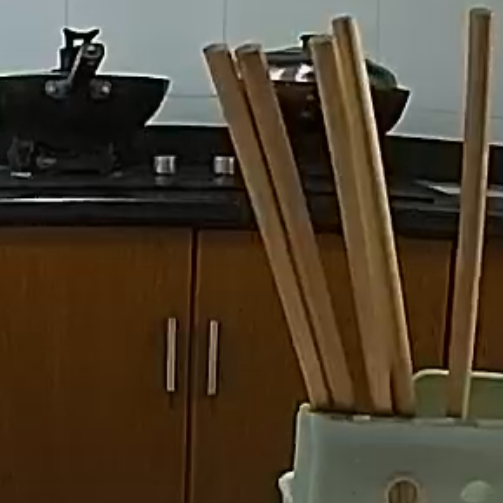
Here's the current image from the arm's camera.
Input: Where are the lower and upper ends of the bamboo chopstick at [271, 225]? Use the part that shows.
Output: [321, 409] and [216, 43]
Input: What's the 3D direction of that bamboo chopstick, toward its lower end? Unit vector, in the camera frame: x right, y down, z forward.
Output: (0.25, 0.85, 0.47)
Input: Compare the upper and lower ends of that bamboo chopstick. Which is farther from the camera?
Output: lower
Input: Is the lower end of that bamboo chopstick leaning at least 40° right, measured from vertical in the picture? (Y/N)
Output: N
